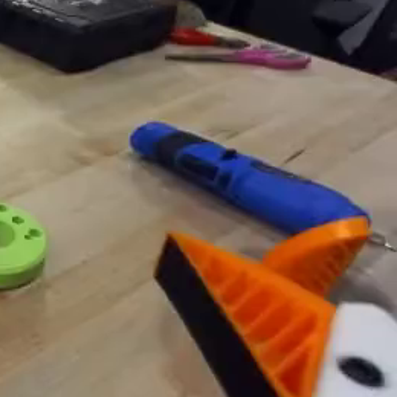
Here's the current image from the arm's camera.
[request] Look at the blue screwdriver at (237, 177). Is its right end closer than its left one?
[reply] Yes.
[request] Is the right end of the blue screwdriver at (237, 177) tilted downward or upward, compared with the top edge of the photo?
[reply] Down.
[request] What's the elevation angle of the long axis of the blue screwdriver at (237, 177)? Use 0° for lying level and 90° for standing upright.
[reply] 2 degrees.
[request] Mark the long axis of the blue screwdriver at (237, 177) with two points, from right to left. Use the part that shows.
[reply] (358, 233) and (134, 130)
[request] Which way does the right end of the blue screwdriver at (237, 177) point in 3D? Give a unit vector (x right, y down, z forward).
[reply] (0.82, 0.48, -0.32)
